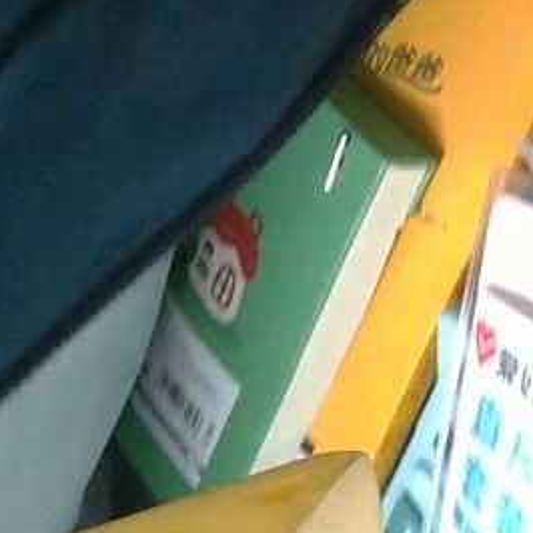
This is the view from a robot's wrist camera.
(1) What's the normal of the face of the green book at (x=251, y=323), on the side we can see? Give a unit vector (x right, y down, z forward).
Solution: (-0.78, 0.11, -0.62)
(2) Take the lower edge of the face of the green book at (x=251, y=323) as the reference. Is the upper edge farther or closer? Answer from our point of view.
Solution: closer
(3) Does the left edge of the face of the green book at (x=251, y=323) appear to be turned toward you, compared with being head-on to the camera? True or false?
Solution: false
